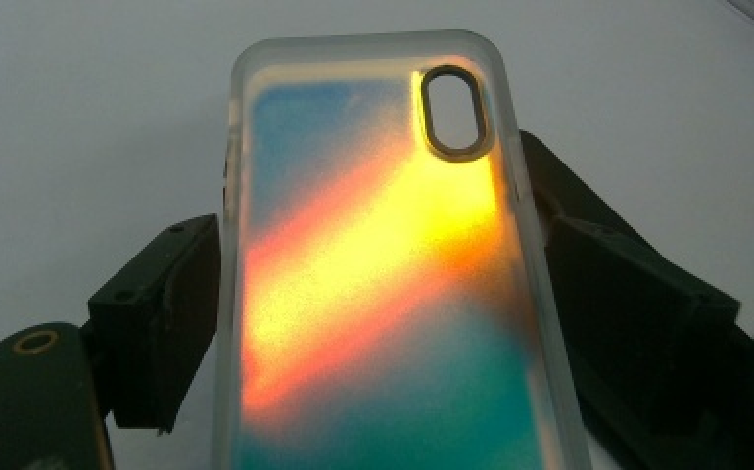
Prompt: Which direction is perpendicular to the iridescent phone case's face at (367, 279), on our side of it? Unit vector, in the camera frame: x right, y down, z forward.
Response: [0.05, -0.27, -0.96]

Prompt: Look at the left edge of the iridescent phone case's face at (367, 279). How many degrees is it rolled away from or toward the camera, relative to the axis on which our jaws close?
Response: 2 degrees away

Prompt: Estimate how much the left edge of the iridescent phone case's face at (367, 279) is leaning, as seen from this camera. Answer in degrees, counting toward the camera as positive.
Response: 1

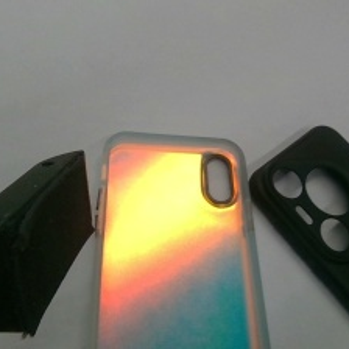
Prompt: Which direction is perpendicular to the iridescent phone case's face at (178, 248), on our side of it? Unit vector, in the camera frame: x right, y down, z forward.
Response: [0.16, -0.45, -0.88]

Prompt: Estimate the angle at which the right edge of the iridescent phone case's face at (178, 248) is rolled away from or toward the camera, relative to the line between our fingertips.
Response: 13 degrees away

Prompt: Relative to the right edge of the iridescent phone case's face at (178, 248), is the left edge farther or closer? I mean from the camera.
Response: closer

